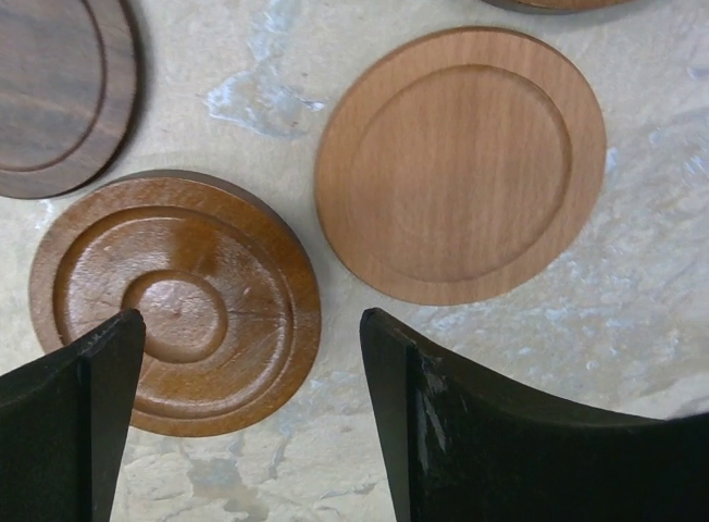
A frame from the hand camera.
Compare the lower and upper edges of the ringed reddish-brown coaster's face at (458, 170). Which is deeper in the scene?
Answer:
the lower edge
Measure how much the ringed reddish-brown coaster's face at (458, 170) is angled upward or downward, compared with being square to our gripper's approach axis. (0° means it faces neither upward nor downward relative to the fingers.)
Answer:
upward by 28 degrees
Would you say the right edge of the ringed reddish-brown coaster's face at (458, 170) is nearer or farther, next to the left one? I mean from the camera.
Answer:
farther
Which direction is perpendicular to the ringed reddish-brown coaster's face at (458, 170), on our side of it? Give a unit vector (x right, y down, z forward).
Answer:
[0.10, 0.38, -0.92]
